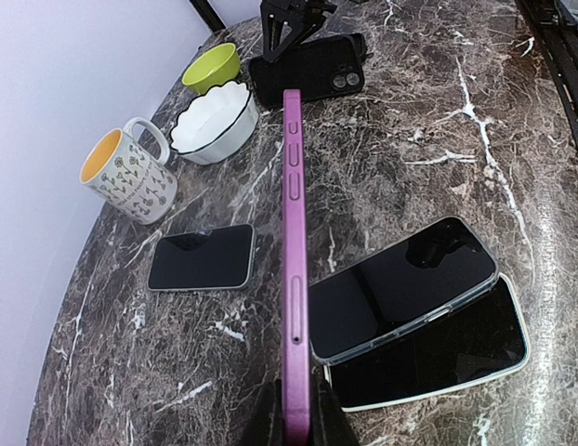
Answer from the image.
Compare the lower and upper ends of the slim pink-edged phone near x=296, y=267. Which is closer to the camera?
the lower end

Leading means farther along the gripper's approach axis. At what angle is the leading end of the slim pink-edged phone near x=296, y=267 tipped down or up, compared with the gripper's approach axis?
36° up

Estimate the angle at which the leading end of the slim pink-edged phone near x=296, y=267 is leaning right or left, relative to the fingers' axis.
1° right

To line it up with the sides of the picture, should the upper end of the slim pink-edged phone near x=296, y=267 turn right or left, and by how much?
0°

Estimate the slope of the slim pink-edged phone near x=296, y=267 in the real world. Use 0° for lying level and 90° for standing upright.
1°

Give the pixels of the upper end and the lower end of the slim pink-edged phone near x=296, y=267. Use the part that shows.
x=294, y=89 and x=297, y=445

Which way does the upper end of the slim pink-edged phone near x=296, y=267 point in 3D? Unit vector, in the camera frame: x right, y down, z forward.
[0.00, -0.87, 0.50]

